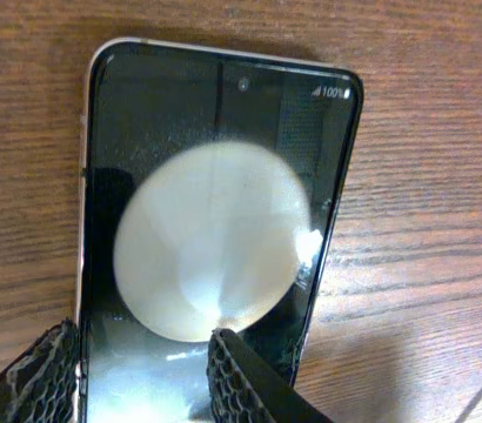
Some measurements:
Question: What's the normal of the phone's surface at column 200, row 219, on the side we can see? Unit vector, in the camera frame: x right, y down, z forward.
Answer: x=0.46, y=0.31, z=-0.83

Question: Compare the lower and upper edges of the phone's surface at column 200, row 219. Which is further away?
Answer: lower

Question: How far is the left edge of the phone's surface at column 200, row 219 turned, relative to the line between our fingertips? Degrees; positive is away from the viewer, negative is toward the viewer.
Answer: -15

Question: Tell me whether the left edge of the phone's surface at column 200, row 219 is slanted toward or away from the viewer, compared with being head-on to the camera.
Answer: toward

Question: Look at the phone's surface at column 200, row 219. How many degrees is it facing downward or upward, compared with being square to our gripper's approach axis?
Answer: up by 8°

